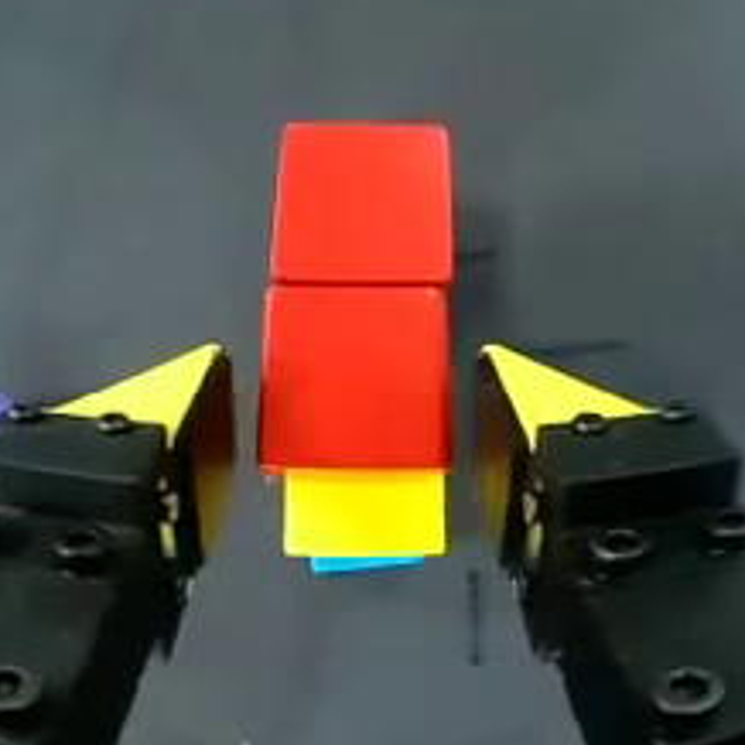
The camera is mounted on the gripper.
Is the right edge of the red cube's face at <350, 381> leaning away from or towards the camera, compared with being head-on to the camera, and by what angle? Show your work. Normal (right, down, forward): [-0.05, -0.02, -1.00]
Result: 4° towards the camera
